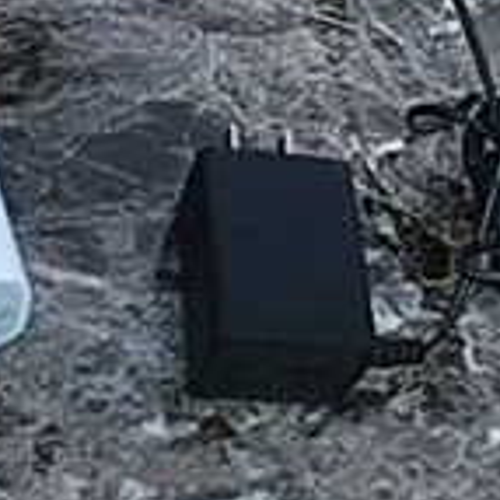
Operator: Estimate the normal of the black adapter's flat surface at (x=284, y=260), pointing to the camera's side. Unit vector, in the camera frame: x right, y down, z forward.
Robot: (0.26, -0.55, -0.79)
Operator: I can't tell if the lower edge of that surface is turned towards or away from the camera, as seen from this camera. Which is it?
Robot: Towards the camera.
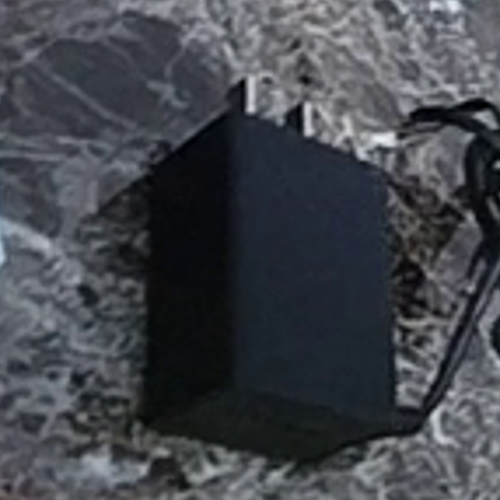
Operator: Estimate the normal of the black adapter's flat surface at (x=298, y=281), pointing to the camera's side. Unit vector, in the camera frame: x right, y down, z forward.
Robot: (0.58, -0.36, -0.73)
